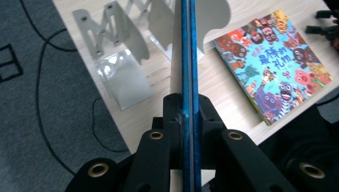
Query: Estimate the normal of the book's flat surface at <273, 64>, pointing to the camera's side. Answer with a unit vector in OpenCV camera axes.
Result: [0.17, -0.26, -0.95]
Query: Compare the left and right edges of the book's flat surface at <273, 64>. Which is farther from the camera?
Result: Right
